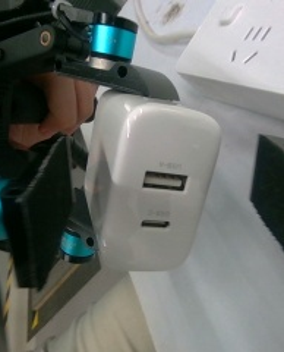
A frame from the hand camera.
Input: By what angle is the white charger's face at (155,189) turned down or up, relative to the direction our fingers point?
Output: Down by 1 degree.
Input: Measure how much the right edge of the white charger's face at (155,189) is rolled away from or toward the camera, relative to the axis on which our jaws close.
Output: Away by 6 degrees.
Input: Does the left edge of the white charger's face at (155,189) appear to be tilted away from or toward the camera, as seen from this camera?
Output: Toward.
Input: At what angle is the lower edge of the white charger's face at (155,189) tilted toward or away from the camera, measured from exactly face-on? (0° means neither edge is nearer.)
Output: Away by 22 degrees.
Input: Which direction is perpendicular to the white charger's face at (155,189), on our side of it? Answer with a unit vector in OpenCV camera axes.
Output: x=0.13, y=0.33, z=-0.94
